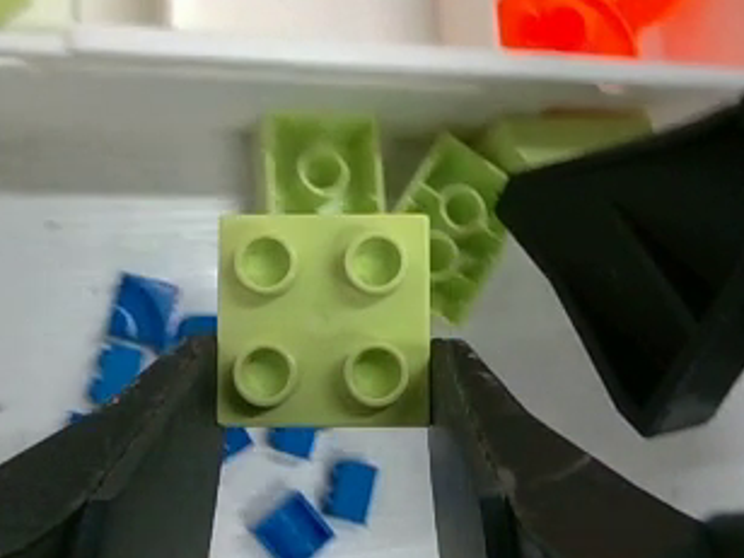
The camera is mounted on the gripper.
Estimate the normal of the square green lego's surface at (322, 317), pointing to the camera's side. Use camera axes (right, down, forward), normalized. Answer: [-0.06, -0.05, -1.00]
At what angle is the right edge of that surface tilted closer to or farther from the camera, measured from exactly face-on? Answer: 6° closer to the camera
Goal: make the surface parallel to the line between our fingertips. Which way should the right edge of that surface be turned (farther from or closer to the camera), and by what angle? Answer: turn it 3° farther from the camera
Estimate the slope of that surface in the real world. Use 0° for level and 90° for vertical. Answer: 22°
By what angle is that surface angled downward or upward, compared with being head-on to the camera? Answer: 1° upward
